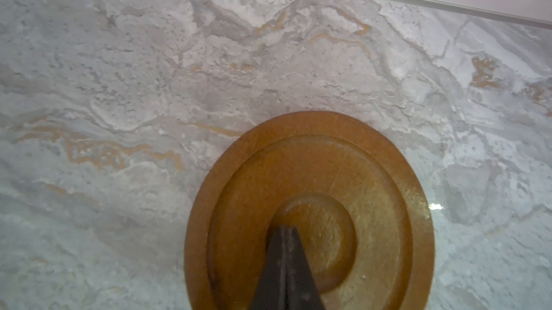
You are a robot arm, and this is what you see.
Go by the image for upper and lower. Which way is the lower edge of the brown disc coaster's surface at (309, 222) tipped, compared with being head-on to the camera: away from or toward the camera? away
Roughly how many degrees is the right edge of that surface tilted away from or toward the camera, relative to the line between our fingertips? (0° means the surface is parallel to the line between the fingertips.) away by 3°
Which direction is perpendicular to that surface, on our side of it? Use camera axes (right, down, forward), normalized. (0.00, 0.11, -0.99)
